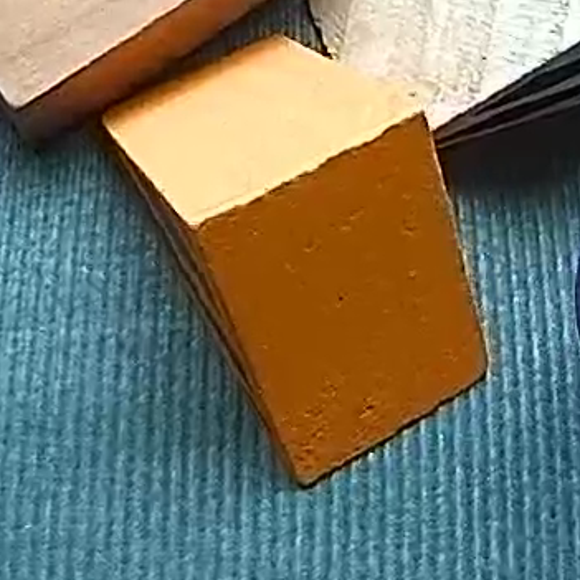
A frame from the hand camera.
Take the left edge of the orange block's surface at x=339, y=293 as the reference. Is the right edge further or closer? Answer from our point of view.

Further.

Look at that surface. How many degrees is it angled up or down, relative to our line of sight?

Down by 27°.

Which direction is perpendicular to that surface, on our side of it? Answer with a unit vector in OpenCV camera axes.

(0.41, 0.41, -0.82)

